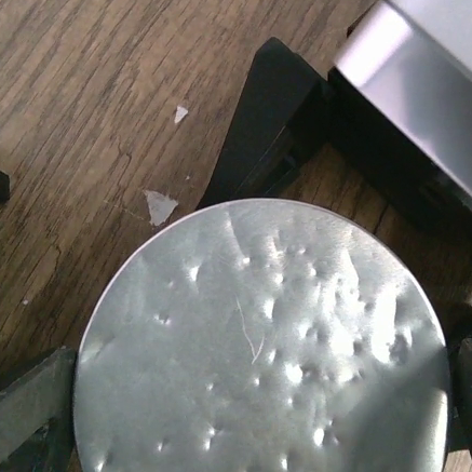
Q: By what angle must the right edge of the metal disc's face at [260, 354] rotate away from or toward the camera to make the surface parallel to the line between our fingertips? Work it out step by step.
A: Normal (right, down, forward): (0.05, -0.33, -0.94)
Line between the fingertips: (1.00, -0.01, -0.08)
Result: Turn it toward the camera by 7°.
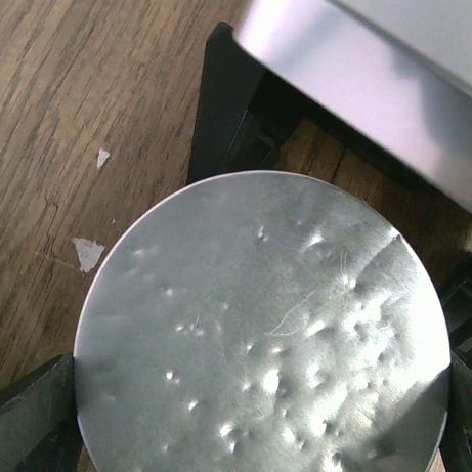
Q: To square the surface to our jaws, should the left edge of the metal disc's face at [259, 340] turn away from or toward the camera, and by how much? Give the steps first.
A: Normal (right, down, forward): (-0.08, -0.22, -0.97)
Line between the fingertips: (1.00, -0.01, -0.06)
Result: Turn it toward the camera by 1°.
